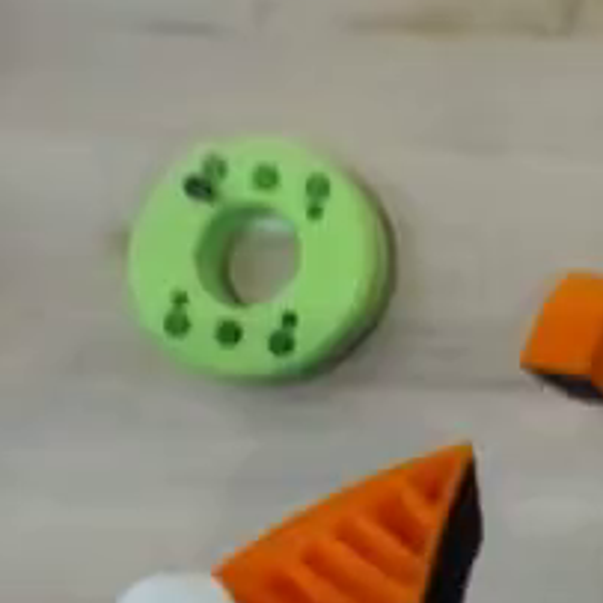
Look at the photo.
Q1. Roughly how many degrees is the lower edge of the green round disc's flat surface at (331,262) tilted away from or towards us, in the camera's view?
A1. towards us by 13 degrees

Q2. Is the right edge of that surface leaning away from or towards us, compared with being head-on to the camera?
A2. towards us

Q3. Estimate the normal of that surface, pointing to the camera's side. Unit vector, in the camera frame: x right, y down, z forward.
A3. (-0.39, -0.18, -0.90)

